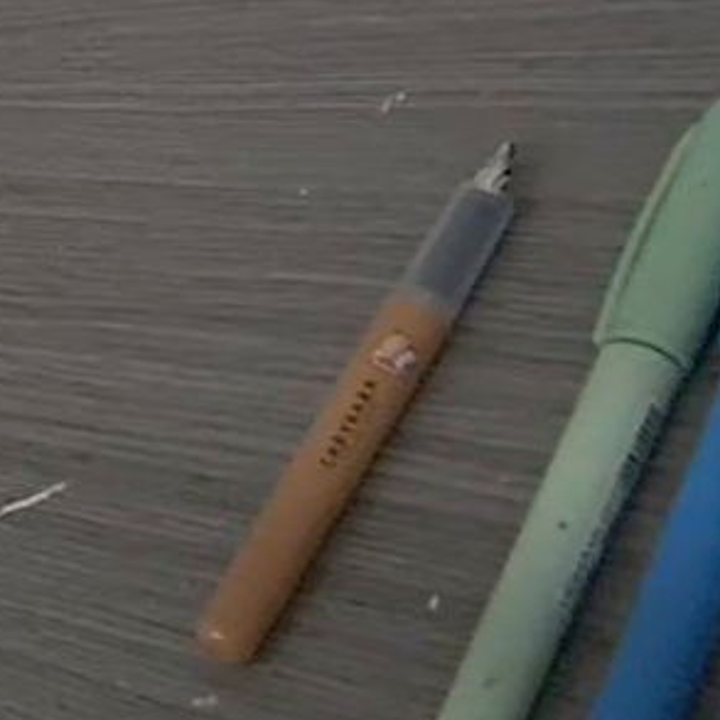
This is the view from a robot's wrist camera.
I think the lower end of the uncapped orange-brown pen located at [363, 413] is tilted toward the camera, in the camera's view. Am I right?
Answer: yes
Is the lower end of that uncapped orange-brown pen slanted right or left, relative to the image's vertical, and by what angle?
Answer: 30 deg left
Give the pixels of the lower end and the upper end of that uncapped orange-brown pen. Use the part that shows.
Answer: [216, 665] and [515, 151]
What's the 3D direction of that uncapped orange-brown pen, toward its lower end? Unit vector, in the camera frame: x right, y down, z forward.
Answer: [-0.43, 0.77, -0.47]
